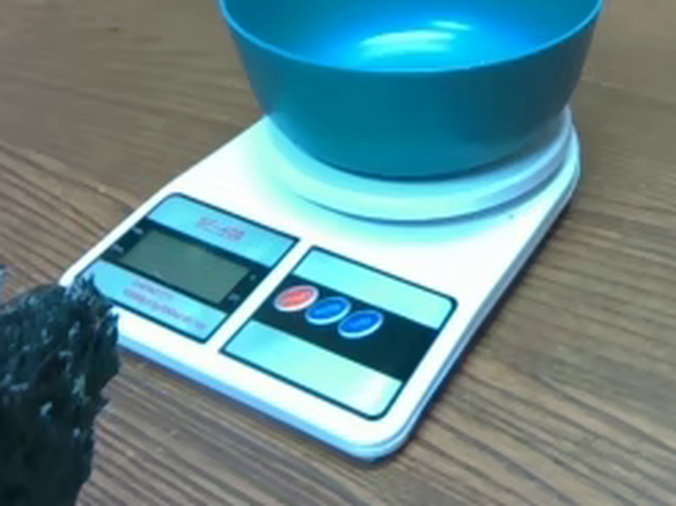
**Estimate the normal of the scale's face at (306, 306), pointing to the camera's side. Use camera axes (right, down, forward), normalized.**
[-0.13, -0.70, -0.71]

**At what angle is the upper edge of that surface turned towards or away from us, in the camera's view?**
42° away from us

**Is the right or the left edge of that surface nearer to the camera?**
the right edge

